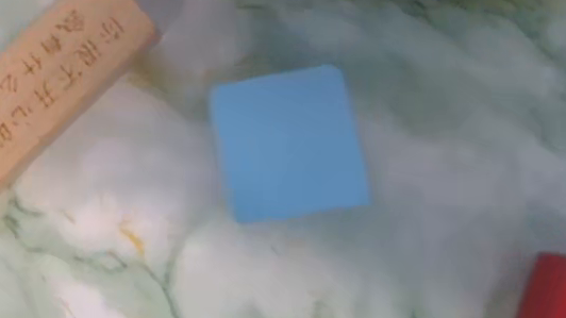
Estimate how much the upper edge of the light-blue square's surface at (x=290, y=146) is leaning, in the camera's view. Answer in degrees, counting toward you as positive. -2
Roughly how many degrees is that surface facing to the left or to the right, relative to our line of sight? Right by 9°.
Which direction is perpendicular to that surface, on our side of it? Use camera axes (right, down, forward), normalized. [0.15, -0.03, -0.99]
